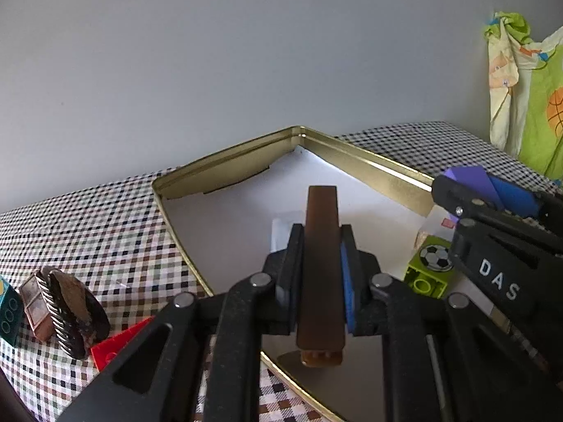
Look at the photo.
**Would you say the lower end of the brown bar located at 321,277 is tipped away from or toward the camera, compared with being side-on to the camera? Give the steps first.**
Ends: lower 319,366; upper 323,185
Axis, upper to lower (right, down, forward): (-0.14, 0.68, -0.72)
Result: toward the camera

